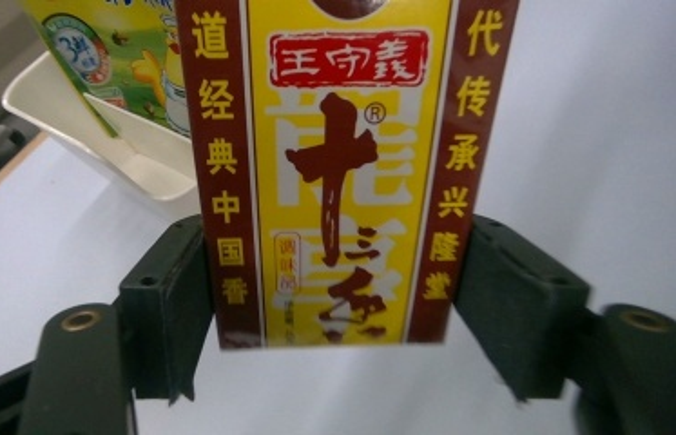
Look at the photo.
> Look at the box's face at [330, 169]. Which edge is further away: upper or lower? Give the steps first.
Normal (right, down, forward): [0.11, 0.43, -0.90]
Result: lower
